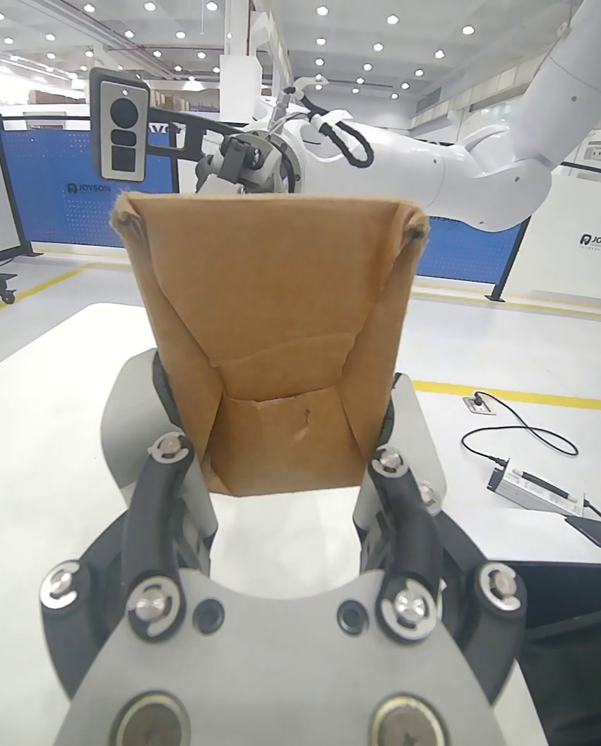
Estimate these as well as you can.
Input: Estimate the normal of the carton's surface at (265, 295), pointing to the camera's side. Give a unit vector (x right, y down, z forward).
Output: x=0.12, y=0.52, z=-0.85
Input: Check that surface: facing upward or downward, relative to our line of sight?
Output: downward
